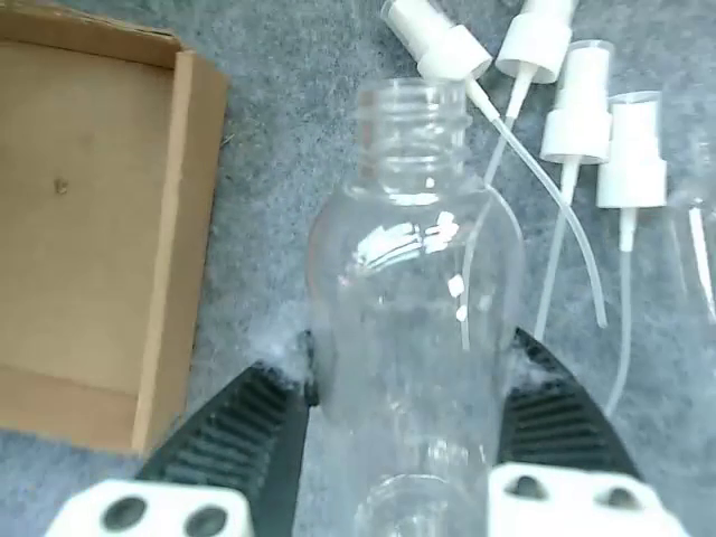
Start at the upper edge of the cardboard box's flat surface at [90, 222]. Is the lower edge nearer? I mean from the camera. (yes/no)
no
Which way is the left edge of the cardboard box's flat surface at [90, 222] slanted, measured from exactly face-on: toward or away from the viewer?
away
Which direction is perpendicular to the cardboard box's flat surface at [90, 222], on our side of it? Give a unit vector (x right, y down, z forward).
(-0.10, 0.20, -0.97)
